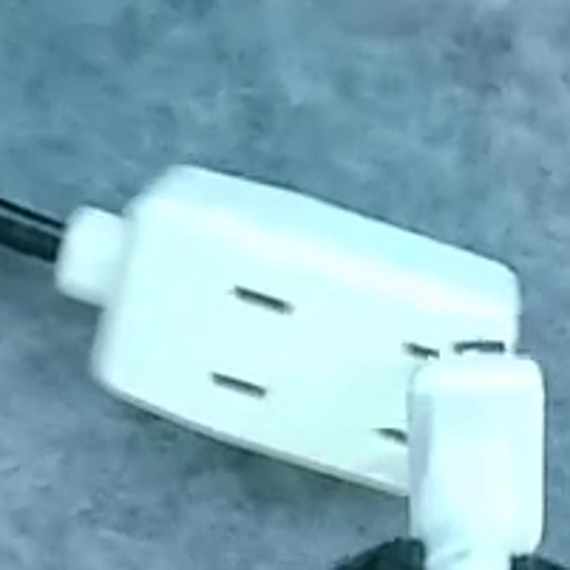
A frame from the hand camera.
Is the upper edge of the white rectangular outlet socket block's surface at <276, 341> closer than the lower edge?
yes
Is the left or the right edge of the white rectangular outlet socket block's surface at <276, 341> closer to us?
right
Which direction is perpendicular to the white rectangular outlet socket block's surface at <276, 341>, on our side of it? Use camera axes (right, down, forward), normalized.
[-0.21, 0.27, -0.94]
